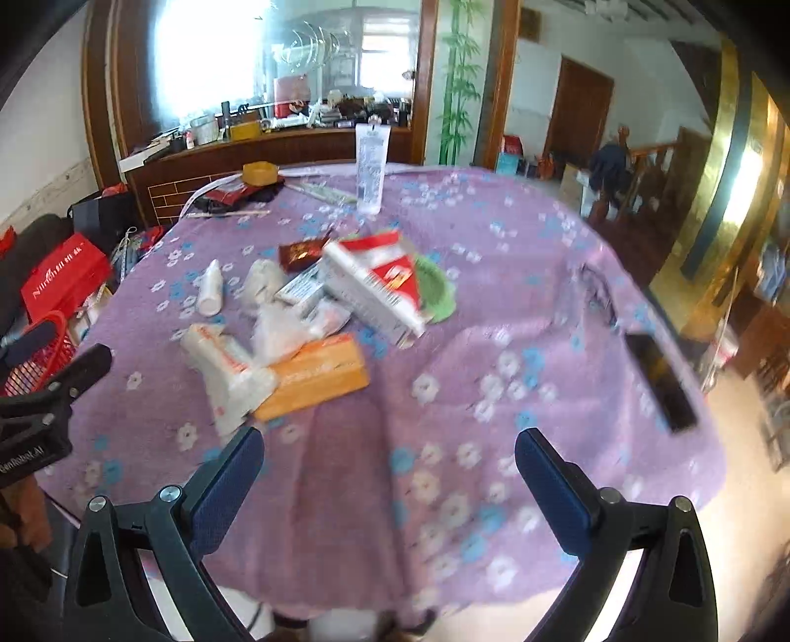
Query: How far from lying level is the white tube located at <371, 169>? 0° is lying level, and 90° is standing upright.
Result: 85°
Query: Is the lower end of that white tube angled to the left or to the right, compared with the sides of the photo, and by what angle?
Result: 5° to the left
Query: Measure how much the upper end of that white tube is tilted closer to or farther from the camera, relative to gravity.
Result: 4° farther from the camera
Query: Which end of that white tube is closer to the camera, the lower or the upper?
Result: The upper end
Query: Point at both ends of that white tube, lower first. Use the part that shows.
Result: <367, 215> and <375, 124>
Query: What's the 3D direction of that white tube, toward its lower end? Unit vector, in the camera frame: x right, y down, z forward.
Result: (-0.11, 0.78, 0.62)
